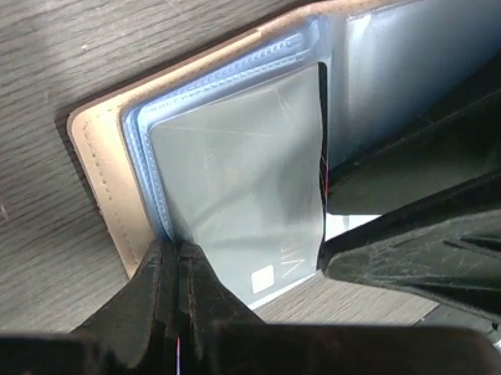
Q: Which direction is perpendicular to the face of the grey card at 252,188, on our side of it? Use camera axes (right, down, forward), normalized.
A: (0.50, 0.44, -0.74)
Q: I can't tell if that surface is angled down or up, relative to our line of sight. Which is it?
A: Down
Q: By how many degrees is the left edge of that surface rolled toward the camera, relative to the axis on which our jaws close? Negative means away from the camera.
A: 23
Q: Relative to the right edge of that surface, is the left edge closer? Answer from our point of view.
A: Yes
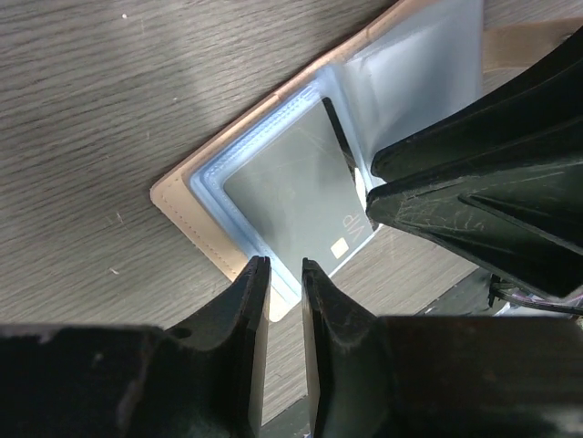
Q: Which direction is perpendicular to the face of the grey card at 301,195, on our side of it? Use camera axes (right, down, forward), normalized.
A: (0.52, 0.44, -0.73)
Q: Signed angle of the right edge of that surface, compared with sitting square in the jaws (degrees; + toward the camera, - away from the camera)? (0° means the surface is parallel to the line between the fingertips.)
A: -31
